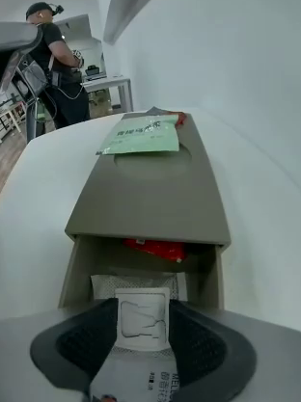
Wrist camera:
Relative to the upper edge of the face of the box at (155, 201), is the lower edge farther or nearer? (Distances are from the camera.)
nearer
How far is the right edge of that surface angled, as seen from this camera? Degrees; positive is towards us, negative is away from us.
0
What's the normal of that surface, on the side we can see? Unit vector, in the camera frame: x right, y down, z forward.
x=-0.03, y=-0.65, z=-0.76
